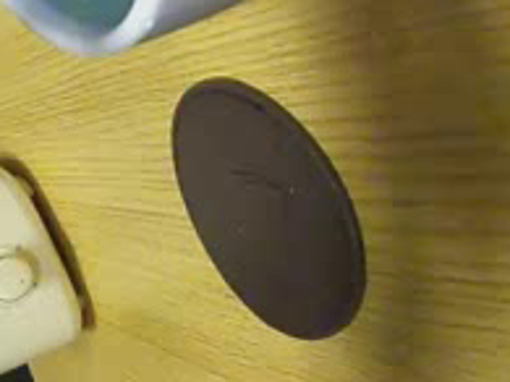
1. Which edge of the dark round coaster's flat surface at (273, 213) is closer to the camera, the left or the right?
the right edge
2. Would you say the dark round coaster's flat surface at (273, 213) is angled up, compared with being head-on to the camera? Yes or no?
no
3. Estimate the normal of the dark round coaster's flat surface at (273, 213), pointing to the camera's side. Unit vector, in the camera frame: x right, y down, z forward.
[-0.74, 0.42, -0.53]
